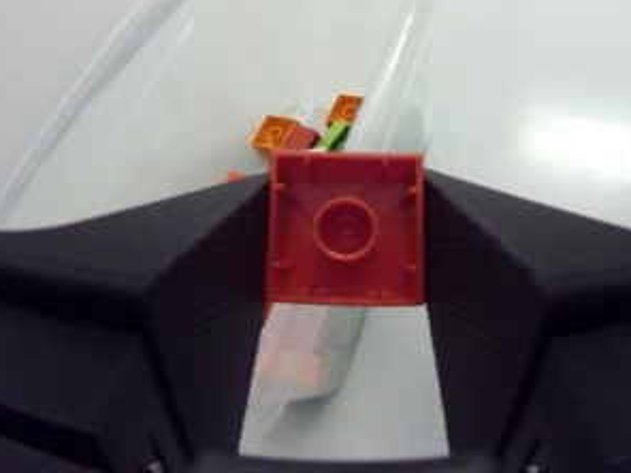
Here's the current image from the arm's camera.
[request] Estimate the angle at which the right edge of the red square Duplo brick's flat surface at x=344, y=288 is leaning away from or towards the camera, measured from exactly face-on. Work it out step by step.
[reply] Normal (right, down, forward): x=-0.07, y=0.03, z=-1.00
Result: 1° towards the camera.
